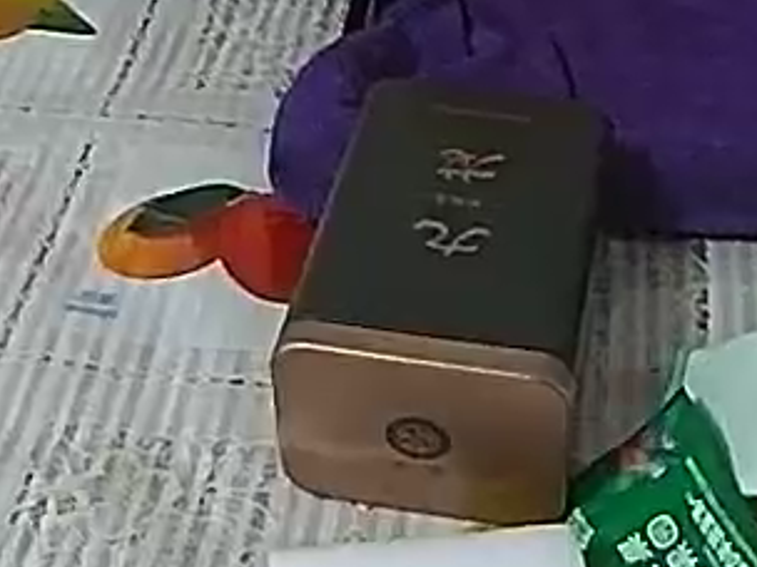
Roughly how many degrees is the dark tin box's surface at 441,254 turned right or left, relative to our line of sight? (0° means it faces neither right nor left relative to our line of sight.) 0°
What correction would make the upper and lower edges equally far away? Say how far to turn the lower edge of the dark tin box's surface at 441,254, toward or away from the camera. turn it 47° away from the camera
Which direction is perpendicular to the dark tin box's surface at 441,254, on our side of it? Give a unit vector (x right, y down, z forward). [-0.02, -0.71, -0.70]
